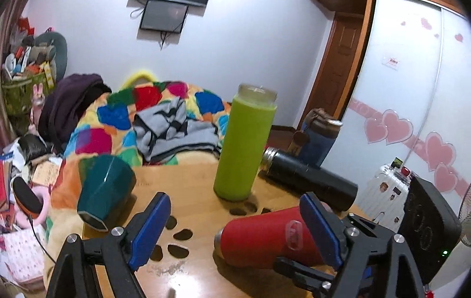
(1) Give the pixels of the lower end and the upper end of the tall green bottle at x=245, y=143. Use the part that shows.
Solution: x=230, y=200 and x=259, y=87
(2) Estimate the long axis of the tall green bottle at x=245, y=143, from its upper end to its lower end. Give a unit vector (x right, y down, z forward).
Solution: x=-0.21, y=0.87, z=0.45
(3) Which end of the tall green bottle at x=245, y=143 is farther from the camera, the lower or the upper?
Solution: lower
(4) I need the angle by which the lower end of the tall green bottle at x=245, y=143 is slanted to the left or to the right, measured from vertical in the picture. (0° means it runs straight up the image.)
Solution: 15° left
